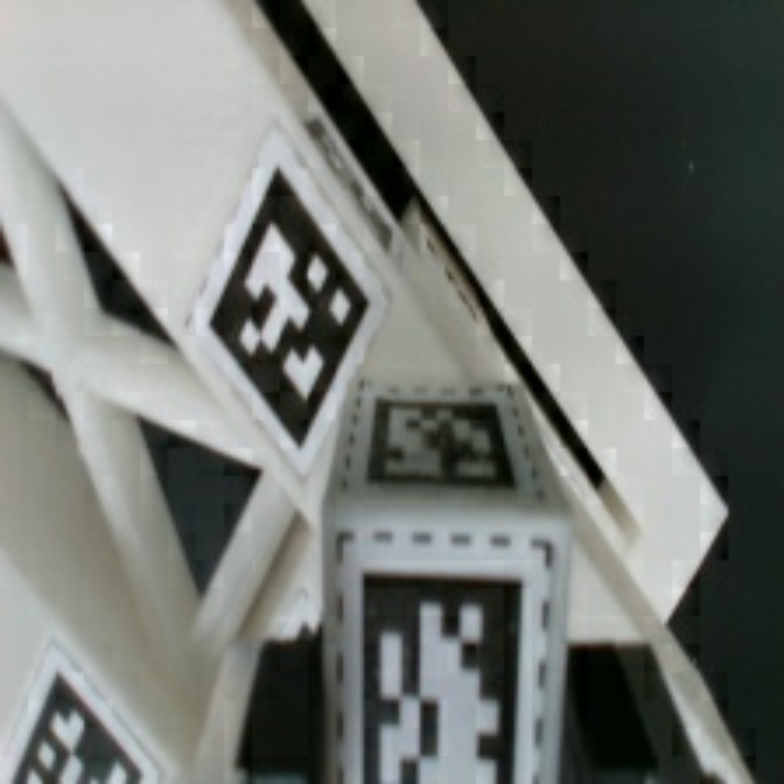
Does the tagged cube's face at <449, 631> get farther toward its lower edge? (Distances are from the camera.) yes
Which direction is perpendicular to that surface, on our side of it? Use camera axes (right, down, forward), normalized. (-0.02, 0.26, -0.97)
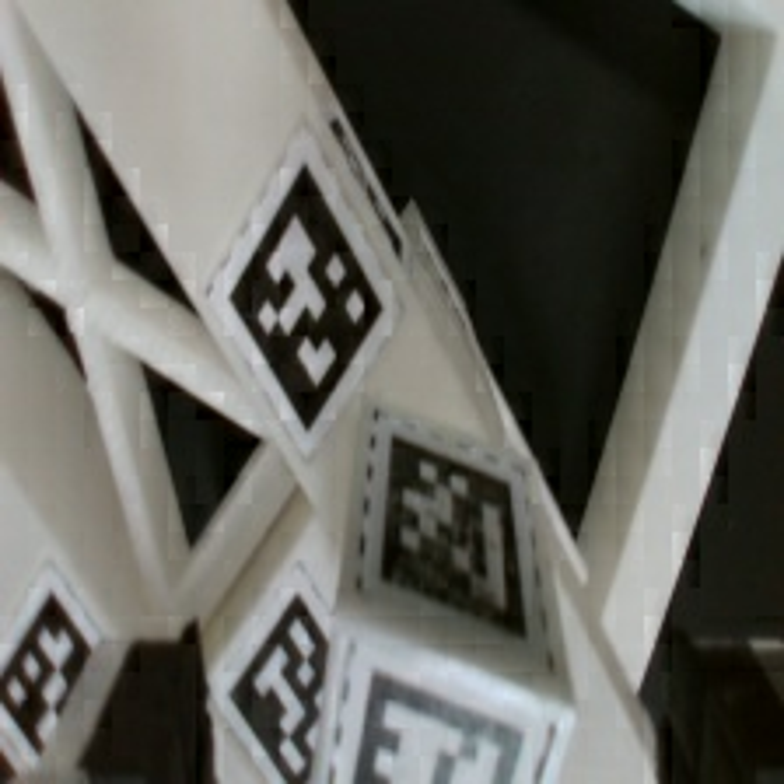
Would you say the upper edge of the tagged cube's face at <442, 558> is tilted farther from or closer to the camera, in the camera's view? farther from the camera
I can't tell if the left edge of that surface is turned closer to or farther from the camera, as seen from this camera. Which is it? closer to the camera
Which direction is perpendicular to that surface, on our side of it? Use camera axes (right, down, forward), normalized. (0.19, -0.84, -0.50)
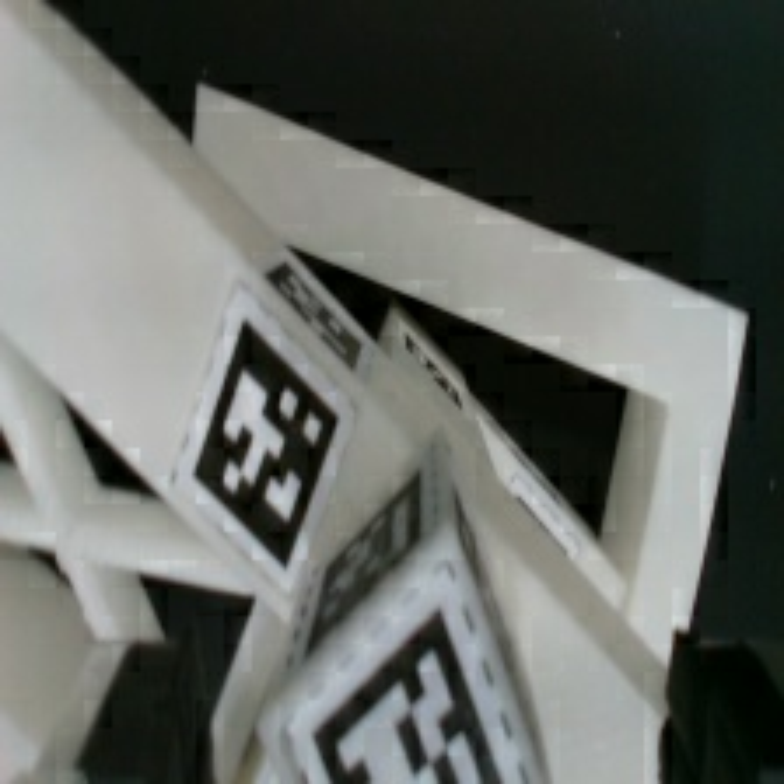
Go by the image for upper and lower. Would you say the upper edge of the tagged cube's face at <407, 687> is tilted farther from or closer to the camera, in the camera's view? closer to the camera
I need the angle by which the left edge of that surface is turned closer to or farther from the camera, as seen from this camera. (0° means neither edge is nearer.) farther from the camera by 3 degrees
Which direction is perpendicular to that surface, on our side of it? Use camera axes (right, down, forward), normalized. (-0.08, 0.15, -0.99)
